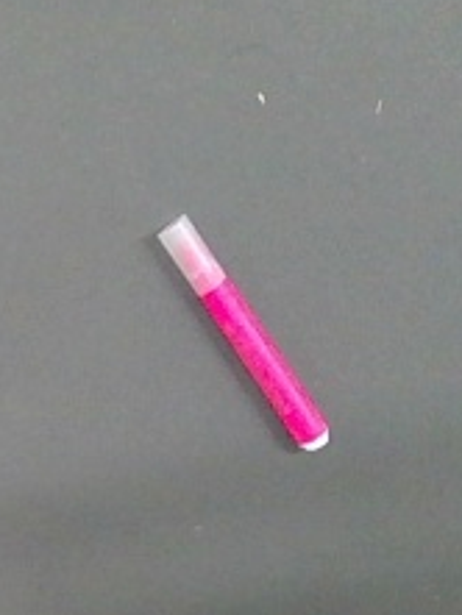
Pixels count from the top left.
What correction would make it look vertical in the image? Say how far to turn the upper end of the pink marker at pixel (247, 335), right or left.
turn it 34 degrees right
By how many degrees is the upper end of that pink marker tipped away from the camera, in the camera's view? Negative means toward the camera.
-14
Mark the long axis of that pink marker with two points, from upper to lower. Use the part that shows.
(172, 224) and (321, 446)
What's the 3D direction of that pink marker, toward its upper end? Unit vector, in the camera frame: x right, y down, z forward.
(-0.55, -0.81, -0.21)
